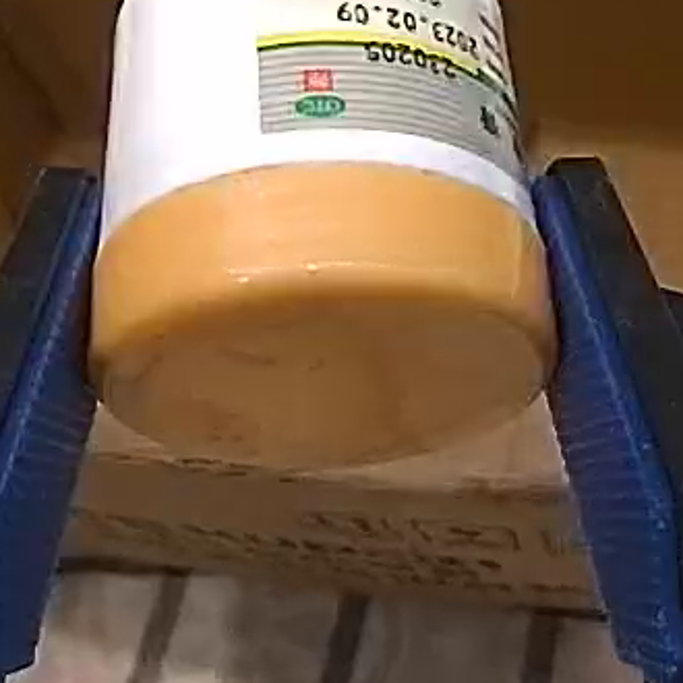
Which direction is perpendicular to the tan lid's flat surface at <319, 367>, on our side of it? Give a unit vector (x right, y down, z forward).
x=0.04, y=0.89, z=-0.45

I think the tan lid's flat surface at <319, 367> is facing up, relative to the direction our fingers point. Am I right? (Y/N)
N

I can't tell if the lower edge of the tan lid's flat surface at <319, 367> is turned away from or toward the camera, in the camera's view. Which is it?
Away.

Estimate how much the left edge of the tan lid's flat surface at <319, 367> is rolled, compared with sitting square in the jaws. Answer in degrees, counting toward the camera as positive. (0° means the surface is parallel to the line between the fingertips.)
1

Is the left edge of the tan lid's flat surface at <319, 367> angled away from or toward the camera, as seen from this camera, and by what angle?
3 degrees toward.

